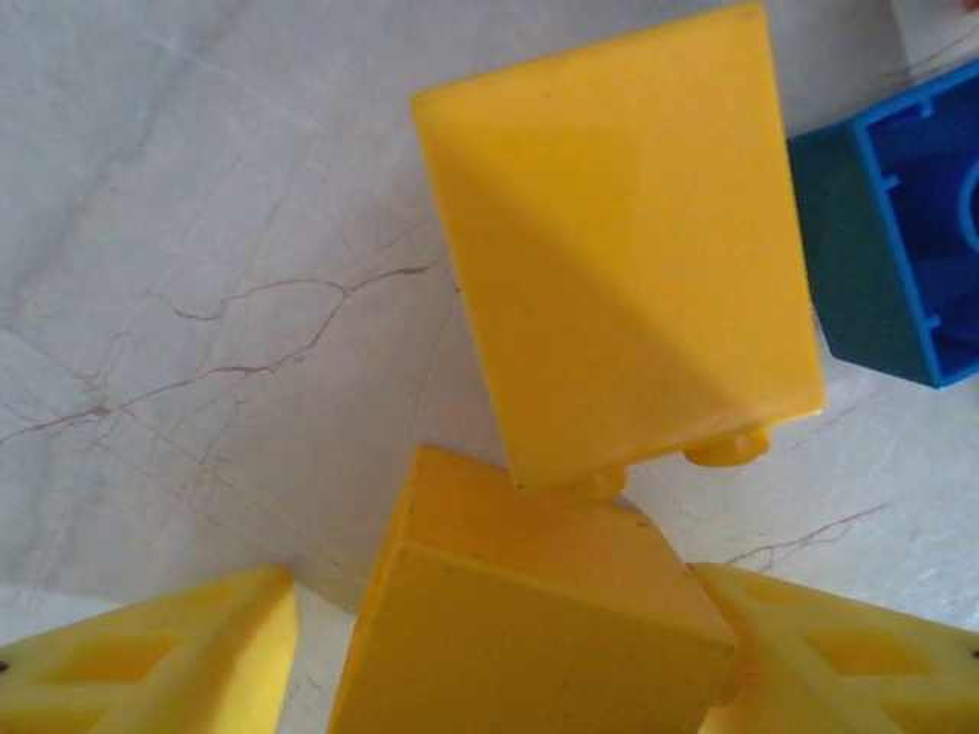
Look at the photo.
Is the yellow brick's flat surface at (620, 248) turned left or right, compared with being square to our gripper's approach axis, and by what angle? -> 0°.
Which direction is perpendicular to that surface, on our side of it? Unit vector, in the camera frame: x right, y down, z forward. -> [0.02, 0.20, -0.98]
